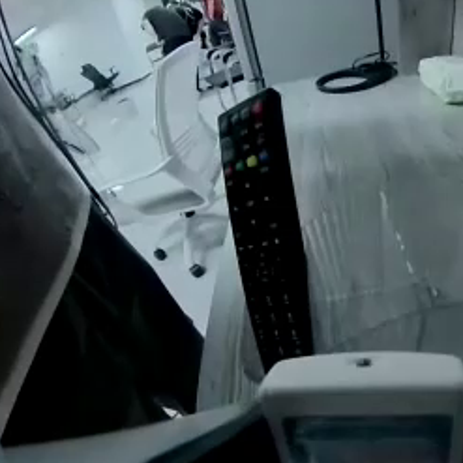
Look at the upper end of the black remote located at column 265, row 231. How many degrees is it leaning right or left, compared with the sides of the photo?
Left by 8 deg
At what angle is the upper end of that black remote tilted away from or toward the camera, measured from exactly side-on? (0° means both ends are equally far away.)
Away by 4 deg
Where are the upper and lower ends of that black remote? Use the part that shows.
column 250, row 89 and column 291, row 364
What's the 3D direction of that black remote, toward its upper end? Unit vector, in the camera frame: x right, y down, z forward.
[-0.15, -0.99, 0.08]
